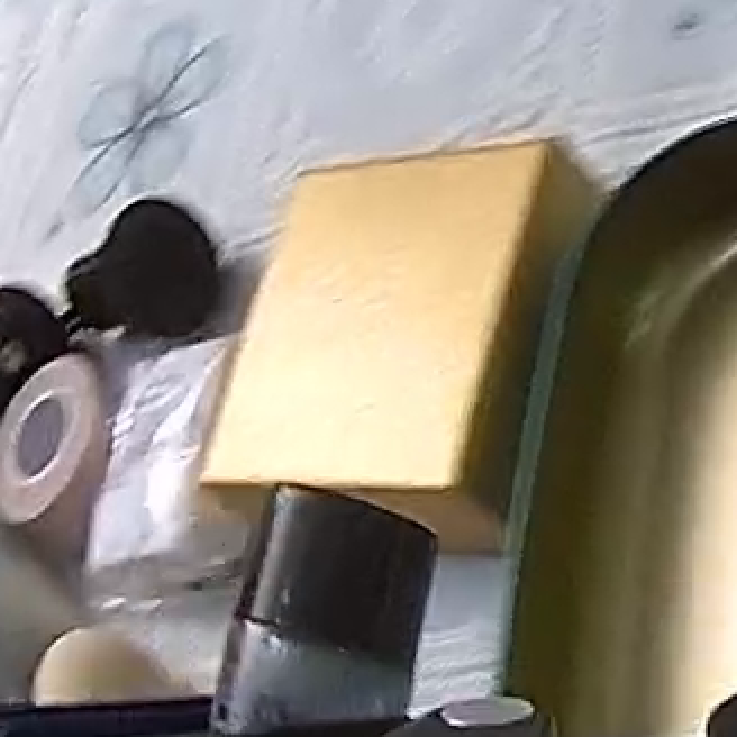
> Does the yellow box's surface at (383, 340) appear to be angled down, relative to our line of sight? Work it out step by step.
Normal (right, down, forward): x=-0.64, y=-0.43, z=-0.64
Result: No.
